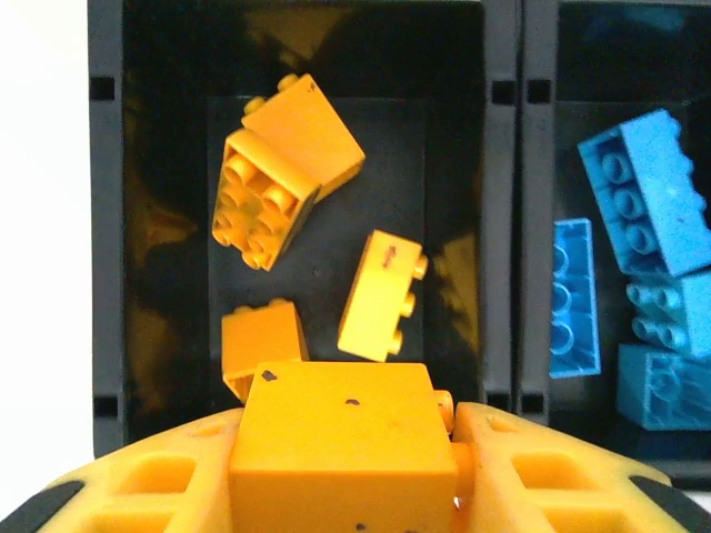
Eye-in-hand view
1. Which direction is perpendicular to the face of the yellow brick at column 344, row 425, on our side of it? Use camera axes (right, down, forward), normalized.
x=0.05, y=-0.92, z=-0.40
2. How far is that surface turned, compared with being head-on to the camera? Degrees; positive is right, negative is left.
3
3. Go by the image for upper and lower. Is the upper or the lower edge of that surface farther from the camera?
upper
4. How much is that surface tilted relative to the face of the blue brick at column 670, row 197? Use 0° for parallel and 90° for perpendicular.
69°
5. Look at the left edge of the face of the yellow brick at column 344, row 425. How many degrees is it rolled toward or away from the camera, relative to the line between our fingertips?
toward by 3°
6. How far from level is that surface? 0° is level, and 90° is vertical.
69°
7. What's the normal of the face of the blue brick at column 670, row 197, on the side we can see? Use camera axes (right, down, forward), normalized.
x=0.02, y=0.04, z=-1.00
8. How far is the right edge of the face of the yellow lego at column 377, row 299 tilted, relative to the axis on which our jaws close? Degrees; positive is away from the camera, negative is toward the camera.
2
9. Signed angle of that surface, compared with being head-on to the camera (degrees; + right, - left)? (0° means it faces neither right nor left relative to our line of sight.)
5
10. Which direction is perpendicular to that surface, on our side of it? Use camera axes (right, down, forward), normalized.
x=0.04, y=0.03, z=-1.00
